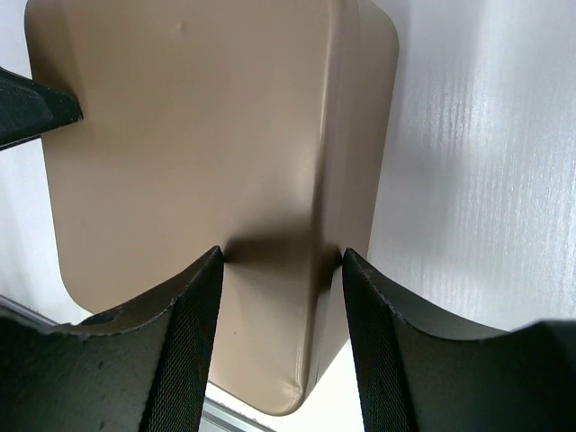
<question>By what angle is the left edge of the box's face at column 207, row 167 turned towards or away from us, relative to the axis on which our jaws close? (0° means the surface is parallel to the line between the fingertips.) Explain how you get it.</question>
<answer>Normal (right, down, forward): x=-0.49, y=0.23, z=-0.84
Line between the fingertips: x=1.00, y=0.01, z=0.00
Result: Away from us by 29°.</answer>
